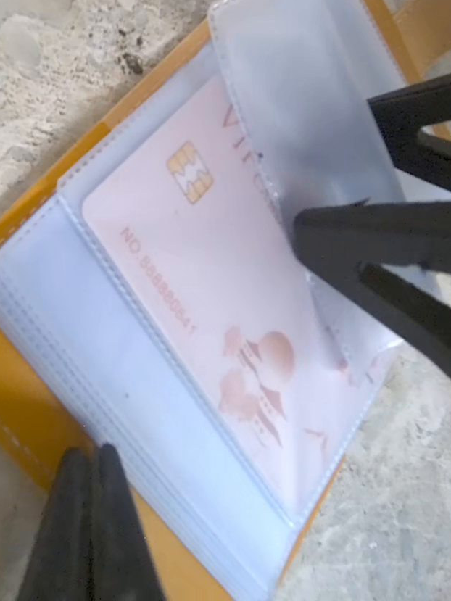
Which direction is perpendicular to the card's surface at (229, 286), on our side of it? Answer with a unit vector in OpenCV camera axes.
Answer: [0.67, 0.03, -0.74]
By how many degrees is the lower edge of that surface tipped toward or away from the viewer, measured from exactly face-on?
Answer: 0°.
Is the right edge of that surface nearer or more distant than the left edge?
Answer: More distant.
